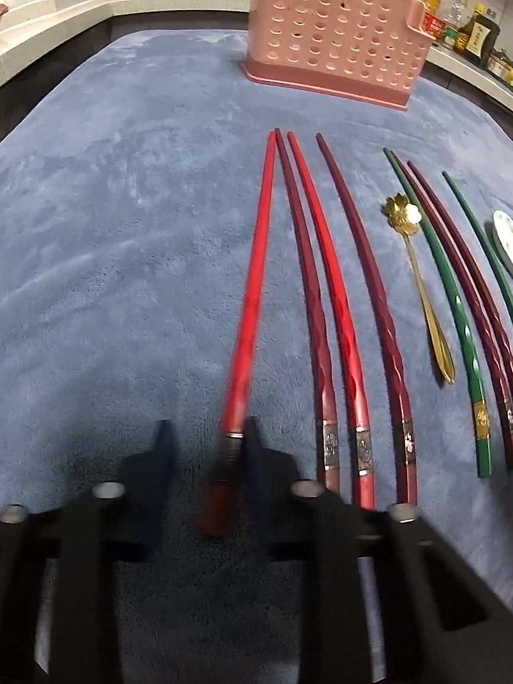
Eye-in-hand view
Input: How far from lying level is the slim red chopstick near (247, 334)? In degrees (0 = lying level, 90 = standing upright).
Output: 0 degrees
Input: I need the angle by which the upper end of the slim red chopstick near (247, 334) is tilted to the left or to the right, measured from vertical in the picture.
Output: 8 degrees right
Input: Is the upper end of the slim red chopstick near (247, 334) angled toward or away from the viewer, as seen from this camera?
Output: away
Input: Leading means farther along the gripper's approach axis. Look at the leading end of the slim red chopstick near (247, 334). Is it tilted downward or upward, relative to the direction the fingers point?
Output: up
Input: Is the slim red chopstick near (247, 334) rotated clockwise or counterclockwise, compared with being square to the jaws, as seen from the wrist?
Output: CW
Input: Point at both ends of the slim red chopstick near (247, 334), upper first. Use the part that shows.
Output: (271, 130) and (212, 537)
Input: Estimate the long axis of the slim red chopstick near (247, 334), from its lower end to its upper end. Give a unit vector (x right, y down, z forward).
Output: x=0.12, y=-0.91, z=0.39
